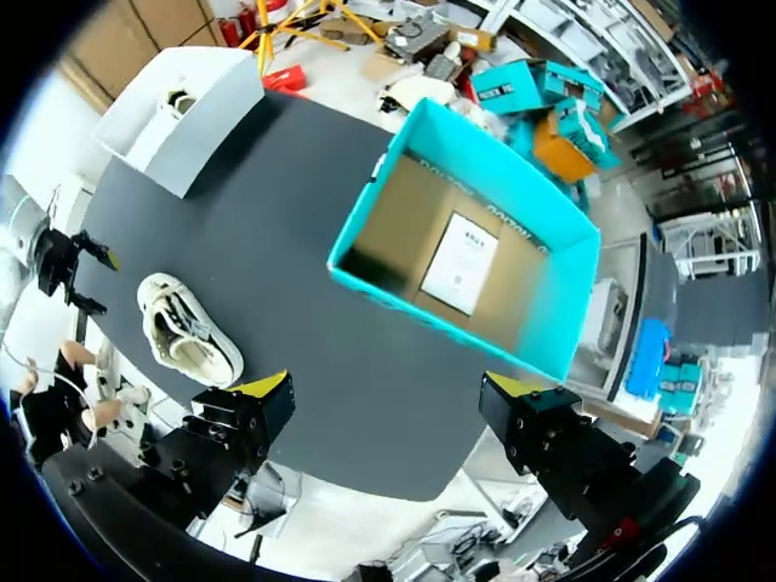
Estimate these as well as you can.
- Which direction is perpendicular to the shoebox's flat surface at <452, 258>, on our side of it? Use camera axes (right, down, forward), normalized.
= [0.19, -0.02, -0.98]
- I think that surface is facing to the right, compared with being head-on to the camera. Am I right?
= Yes.
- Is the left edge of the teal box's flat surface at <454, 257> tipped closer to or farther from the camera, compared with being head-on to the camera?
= Closer to the camera.
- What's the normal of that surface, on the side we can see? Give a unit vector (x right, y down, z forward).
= [0.19, -0.02, -0.98]
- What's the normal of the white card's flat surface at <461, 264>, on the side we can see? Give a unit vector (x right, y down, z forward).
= [0.19, -0.02, -0.98]
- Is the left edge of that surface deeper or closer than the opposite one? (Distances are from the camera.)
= Closer.
